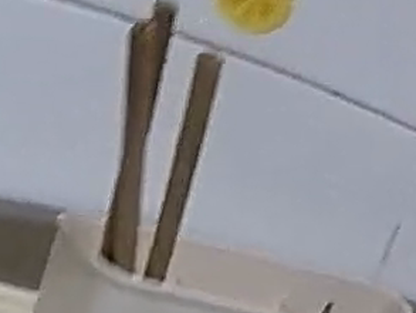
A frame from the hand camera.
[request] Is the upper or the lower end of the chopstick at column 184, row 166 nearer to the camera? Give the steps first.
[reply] Ends: upper column 212, row 51; lower column 154, row 281
Axis, lower to upper (right, down, forward): x=0.23, y=-0.77, z=-0.59
Result: upper
